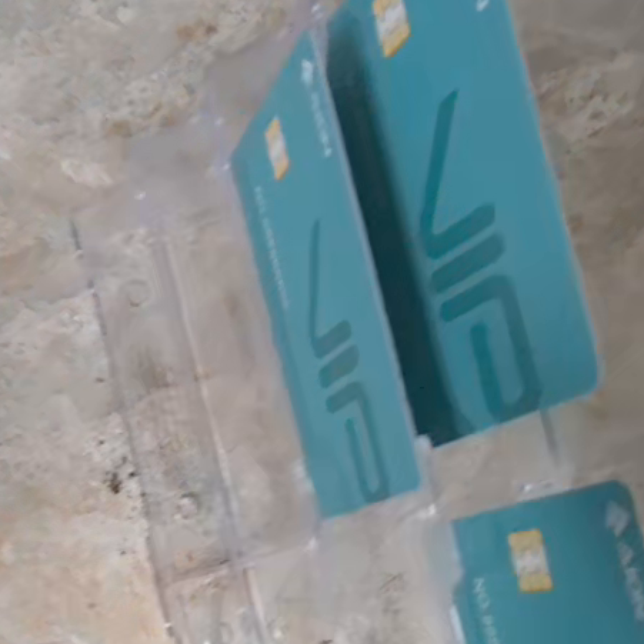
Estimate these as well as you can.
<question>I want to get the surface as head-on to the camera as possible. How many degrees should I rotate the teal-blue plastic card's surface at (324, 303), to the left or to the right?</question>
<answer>turn it 65 degrees right</answer>
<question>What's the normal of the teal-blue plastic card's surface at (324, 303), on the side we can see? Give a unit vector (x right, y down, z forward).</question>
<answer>[-0.89, 0.17, -0.42]</answer>
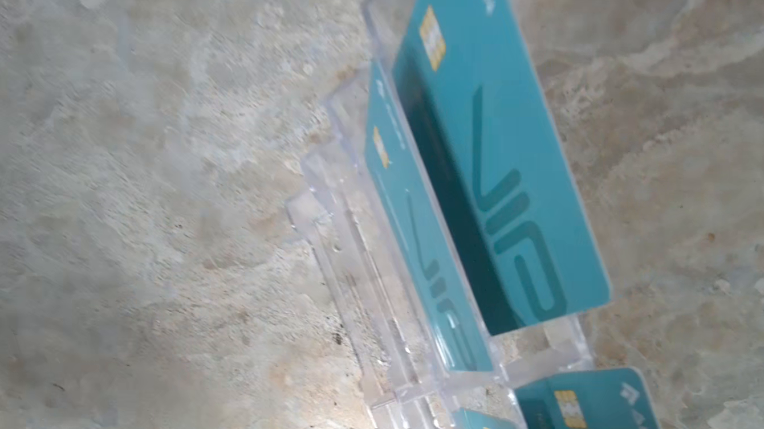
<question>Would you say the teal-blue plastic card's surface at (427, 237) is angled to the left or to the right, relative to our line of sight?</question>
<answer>left</answer>
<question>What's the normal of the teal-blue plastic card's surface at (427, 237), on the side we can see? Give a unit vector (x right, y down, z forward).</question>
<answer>[-0.93, 0.31, -0.21]</answer>
